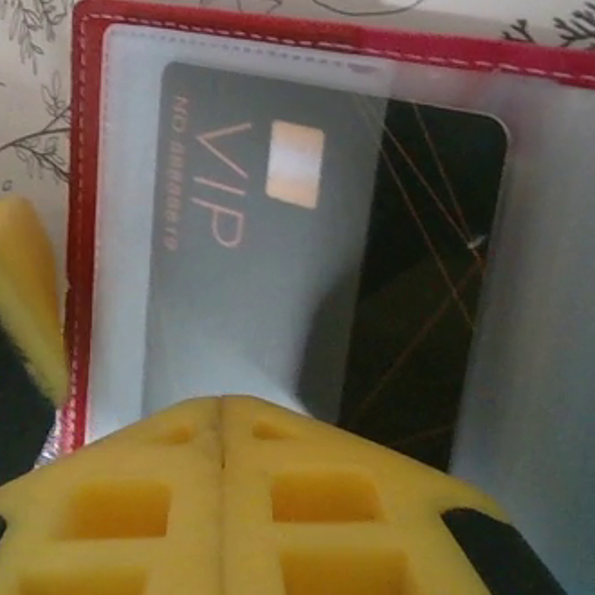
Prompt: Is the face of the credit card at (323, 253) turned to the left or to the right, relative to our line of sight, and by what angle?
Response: to the left by 32°

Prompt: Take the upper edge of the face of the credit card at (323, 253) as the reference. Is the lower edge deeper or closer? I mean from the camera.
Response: deeper

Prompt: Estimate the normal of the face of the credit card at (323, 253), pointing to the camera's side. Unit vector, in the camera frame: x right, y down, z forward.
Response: (-0.55, 0.27, -0.79)

